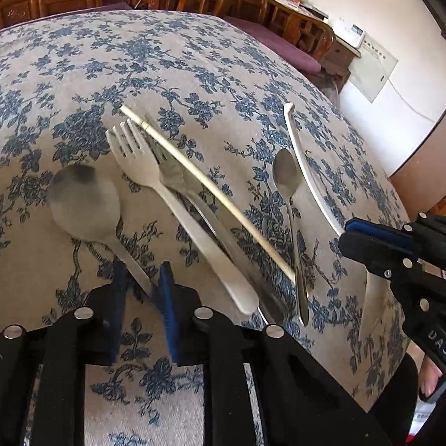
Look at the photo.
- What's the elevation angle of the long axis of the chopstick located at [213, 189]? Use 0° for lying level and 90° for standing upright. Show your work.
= Ends: upper [121, 106]; lower [296, 281]
Axis, lower to upper (right, down, forward): x=-0.69, y=-0.71, z=-0.09
Up: x=0.37, y=-0.43, z=-0.82
Result: 7 degrees
